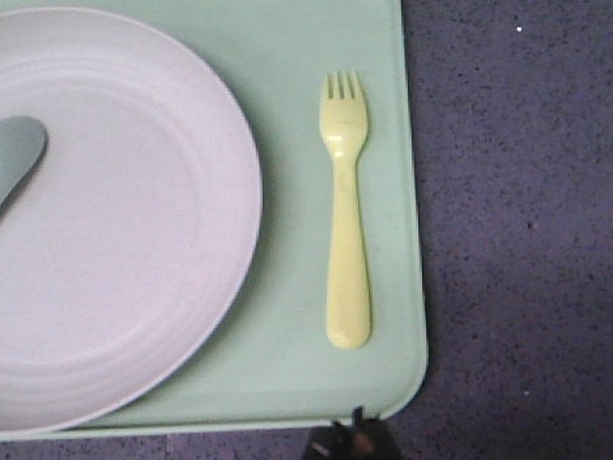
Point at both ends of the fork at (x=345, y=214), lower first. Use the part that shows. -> (x=347, y=348) and (x=343, y=72)
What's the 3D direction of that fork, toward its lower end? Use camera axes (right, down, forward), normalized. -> x=-0.01, y=0.93, z=-0.38
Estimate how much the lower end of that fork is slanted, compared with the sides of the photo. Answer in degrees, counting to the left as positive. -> -1
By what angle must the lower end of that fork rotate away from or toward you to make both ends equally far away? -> Turn it 25 degrees away from me.
